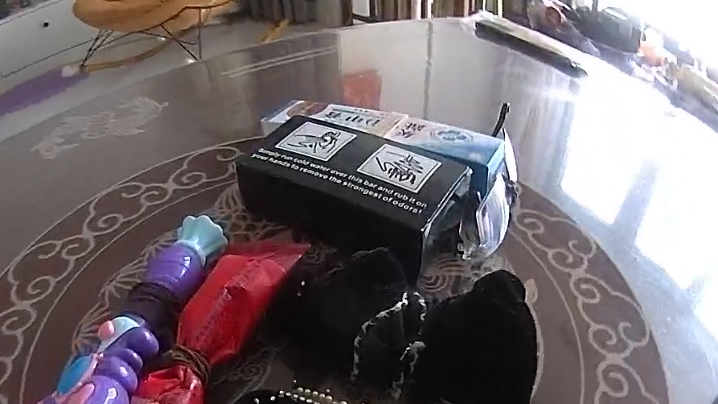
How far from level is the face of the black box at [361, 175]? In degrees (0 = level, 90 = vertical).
3°.
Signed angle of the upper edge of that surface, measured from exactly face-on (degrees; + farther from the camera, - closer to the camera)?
58
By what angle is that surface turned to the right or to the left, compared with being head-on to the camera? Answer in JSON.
{"direction": "right", "degrees": 1}
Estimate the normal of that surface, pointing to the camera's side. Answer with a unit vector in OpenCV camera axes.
(0.01, -0.81, -0.58)
